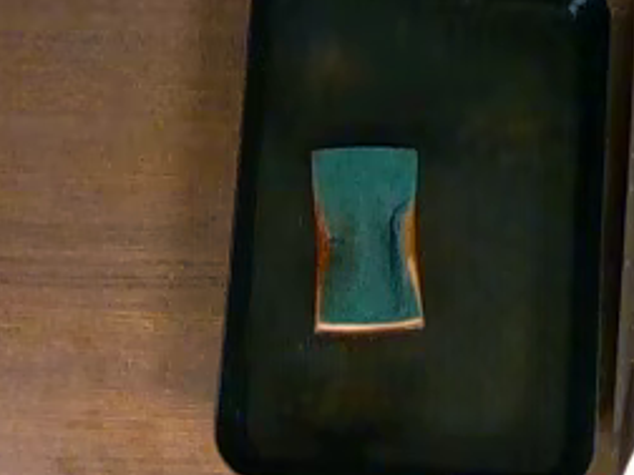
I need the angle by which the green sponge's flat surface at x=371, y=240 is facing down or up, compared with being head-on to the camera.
up by 7°

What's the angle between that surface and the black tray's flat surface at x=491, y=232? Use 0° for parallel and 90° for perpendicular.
0°

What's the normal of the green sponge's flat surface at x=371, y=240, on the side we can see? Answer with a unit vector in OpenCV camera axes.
x=-0.04, y=-0.12, z=-0.99

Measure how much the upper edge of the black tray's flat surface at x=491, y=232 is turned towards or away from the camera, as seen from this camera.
away by 7°

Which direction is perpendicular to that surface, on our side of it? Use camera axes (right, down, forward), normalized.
x=-0.05, y=-0.11, z=-0.99

